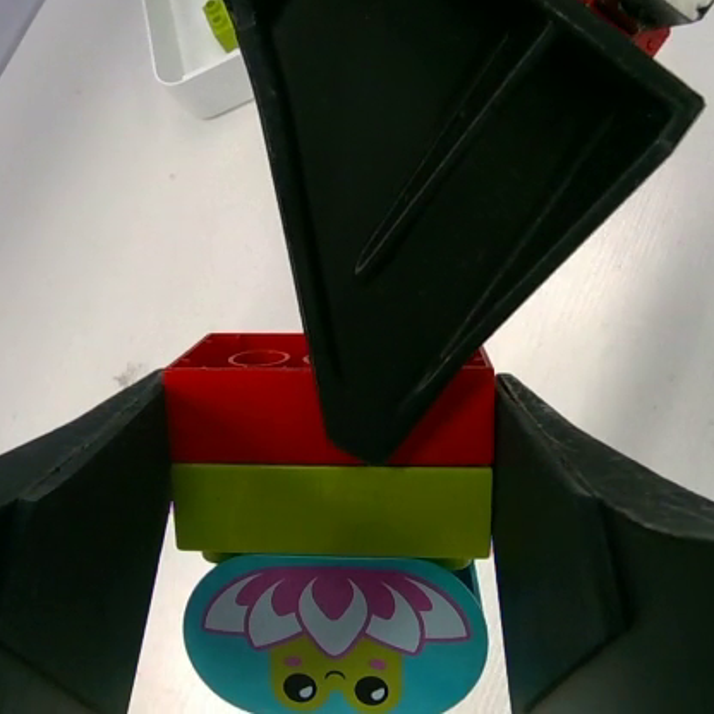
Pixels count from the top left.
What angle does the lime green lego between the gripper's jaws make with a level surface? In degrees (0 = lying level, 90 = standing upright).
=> 13 degrees.
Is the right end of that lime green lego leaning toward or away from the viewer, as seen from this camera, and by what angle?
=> Toward the viewer by 7 degrees.
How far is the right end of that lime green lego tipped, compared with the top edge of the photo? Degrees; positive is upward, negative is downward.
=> -2
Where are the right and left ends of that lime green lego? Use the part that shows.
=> x=493, y=516 and x=169, y=507
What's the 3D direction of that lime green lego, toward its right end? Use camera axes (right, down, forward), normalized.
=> x=1.00, y=0.01, z=-0.08
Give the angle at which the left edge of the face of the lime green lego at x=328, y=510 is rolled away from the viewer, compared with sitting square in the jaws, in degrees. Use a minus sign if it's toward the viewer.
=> 5
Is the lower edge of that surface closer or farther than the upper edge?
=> Farther.
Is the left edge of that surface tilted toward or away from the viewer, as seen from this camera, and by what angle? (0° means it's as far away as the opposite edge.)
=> Away from the viewer by 7 degrees.
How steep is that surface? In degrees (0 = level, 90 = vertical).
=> 32 degrees.
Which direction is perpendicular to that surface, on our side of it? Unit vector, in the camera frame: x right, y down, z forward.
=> x=-0.08, y=0.26, z=-0.96
